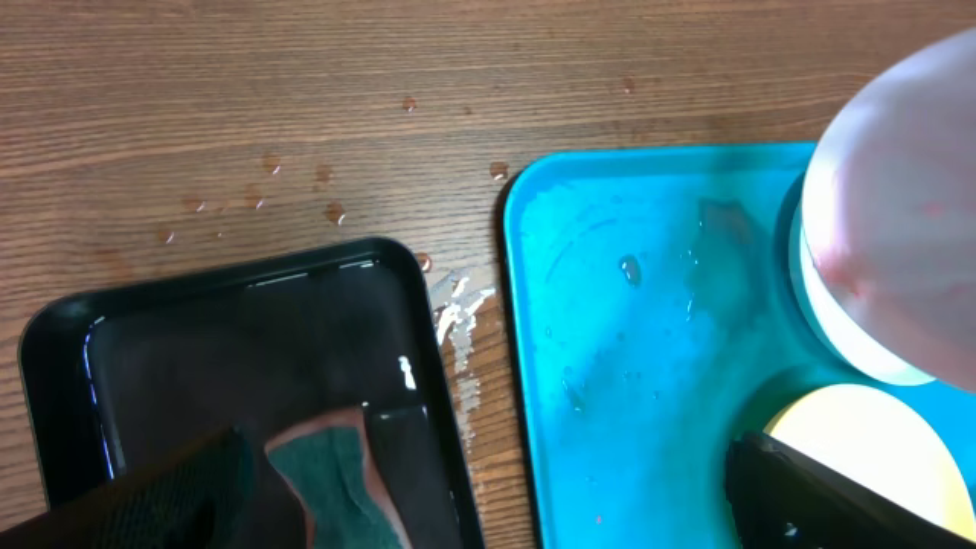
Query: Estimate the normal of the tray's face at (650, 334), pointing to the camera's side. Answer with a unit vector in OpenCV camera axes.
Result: x=0.24, y=-0.10, z=-0.97
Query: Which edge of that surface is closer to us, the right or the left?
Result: left
